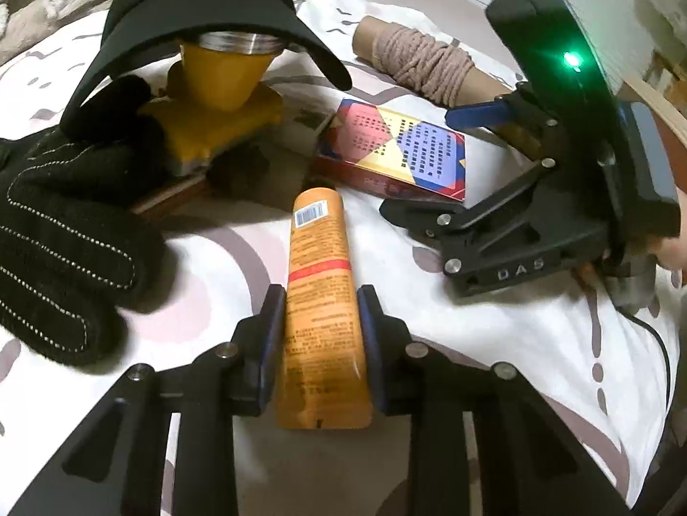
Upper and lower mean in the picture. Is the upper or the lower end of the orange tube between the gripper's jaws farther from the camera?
upper
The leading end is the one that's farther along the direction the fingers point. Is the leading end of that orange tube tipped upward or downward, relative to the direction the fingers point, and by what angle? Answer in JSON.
{"direction": "up", "degrees": 32}
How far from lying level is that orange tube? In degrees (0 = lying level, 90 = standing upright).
7°
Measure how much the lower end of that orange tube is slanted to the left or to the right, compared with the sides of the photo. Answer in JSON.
{"direction": "right", "degrees": 1}
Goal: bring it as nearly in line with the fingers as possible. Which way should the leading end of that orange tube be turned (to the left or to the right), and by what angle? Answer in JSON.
{"turn": "right", "degrees": 1}
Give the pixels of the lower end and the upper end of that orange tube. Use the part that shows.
column 324, row 430 and column 318, row 187
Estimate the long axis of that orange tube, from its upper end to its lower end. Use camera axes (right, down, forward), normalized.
(0.07, 0.82, -0.57)
